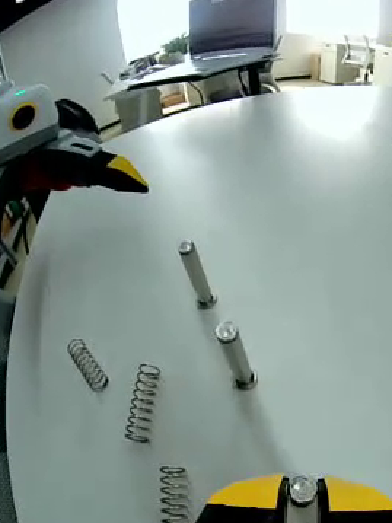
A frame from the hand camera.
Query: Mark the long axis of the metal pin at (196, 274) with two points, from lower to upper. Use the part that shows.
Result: (210, 307) and (183, 240)
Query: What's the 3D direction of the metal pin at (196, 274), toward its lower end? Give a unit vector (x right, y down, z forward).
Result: x=0.27, y=0.72, z=0.64
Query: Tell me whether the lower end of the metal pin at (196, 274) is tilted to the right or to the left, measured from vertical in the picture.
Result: To the right.
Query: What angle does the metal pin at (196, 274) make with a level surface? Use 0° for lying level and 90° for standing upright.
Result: 89°.
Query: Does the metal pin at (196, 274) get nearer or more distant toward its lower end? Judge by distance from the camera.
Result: More distant.
